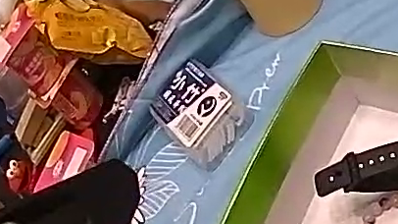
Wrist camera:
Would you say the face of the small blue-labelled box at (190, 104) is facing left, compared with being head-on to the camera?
Yes
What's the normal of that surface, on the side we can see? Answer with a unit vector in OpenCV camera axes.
[-0.56, -0.54, -0.62]
